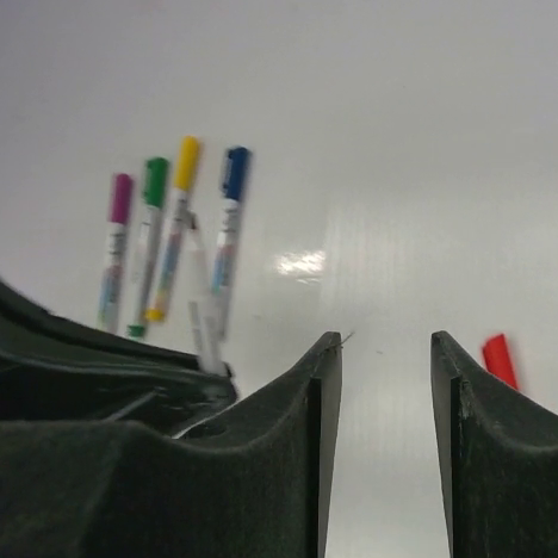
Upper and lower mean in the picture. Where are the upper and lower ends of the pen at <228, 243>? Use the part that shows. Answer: <238, 146> and <218, 337>
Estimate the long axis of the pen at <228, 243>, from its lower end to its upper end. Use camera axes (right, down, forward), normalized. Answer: x=0.08, y=-0.98, z=0.18
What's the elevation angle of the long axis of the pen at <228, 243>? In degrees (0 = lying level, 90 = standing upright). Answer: 4 deg
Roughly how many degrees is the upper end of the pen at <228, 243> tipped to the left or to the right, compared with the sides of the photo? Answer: 6 deg right
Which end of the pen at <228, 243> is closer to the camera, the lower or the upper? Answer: Lower
